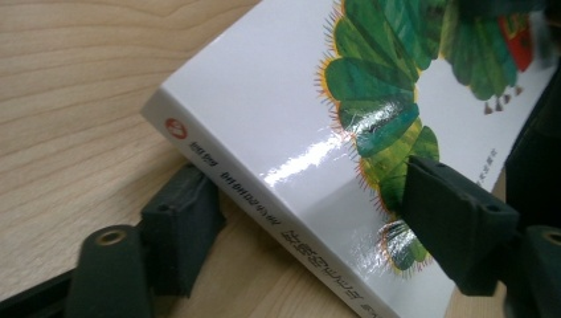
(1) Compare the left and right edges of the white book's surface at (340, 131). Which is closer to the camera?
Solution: the left edge
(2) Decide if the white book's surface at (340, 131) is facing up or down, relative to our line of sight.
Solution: up
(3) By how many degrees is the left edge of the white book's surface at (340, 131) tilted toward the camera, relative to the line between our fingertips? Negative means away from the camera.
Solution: 28
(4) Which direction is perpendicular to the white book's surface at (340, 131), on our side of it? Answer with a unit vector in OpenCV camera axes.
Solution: x=0.47, y=-0.12, z=-0.88
